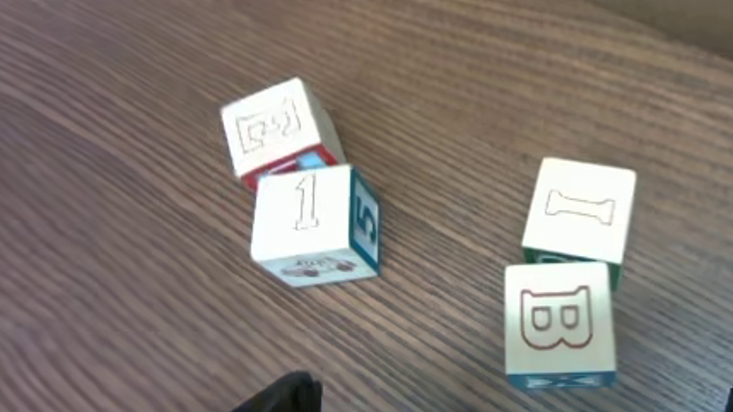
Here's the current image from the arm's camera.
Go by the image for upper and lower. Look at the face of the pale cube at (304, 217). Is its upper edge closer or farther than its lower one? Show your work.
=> Normal (right, down, forward): [-0.32, -0.38, -0.87]
Result: Farther
